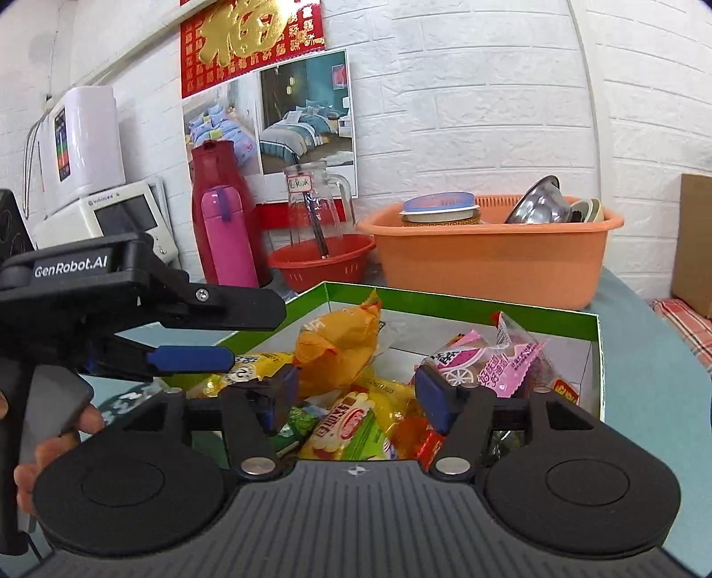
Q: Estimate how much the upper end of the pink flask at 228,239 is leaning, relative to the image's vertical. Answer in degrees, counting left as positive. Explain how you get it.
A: Ends: upper 215,187; lower 242,292
Result: 14
